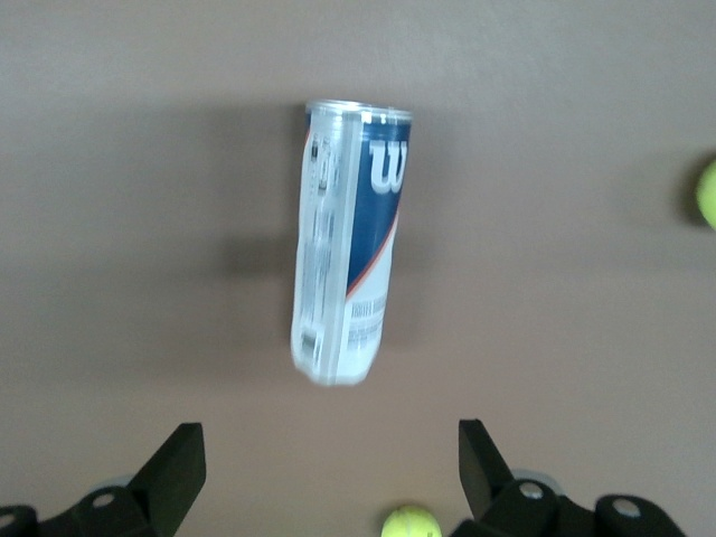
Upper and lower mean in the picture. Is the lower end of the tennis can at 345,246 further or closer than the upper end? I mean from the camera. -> further
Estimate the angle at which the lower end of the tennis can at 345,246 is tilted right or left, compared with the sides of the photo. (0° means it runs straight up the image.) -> left by 7°
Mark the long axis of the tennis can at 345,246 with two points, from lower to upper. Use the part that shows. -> 328,386 and 362,103
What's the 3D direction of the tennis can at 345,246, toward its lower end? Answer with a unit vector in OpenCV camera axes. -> [-0.12, 0.91, 0.39]
